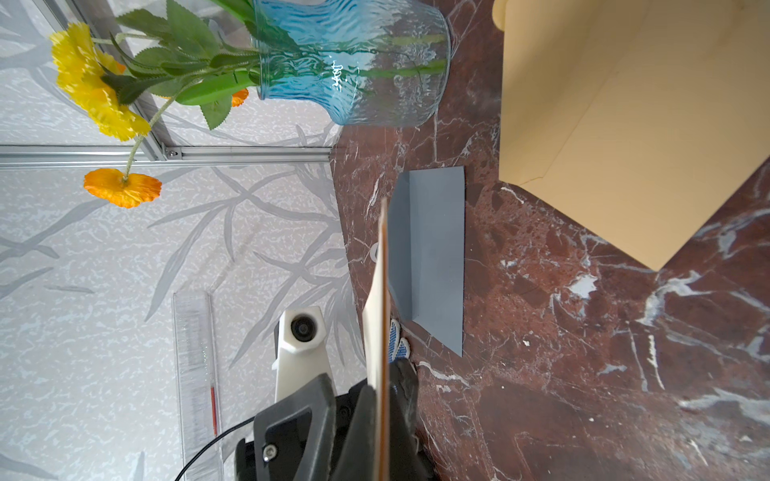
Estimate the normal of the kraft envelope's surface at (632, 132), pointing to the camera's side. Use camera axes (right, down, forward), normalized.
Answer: x=-0.88, y=0.13, z=-0.45
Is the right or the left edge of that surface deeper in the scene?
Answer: left
